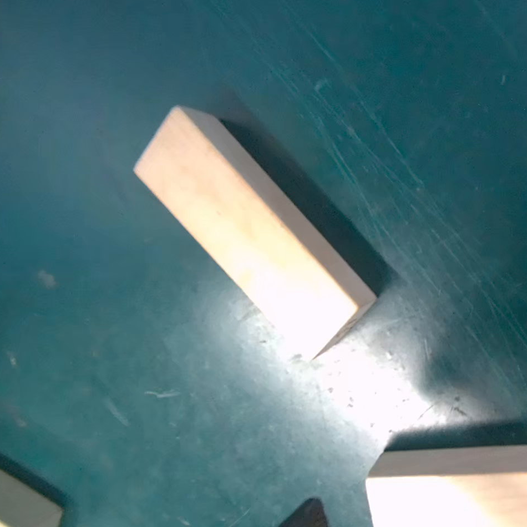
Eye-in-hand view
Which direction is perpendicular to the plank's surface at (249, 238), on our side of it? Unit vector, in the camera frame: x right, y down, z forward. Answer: x=-0.60, y=0.13, z=-0.79
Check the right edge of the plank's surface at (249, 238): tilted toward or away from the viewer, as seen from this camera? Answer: toward the viewer
